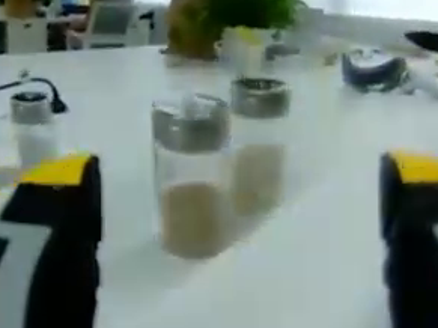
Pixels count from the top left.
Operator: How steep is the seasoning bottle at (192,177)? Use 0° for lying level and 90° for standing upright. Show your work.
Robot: Ends: lower (198,258); upper (188,95)
Axis, upper to lower (right, down, forward): x=0.02, y=0.90, z=0.44
Up: x=0.03, y=-0.88, z=-0.48
Result: 86 degrees.
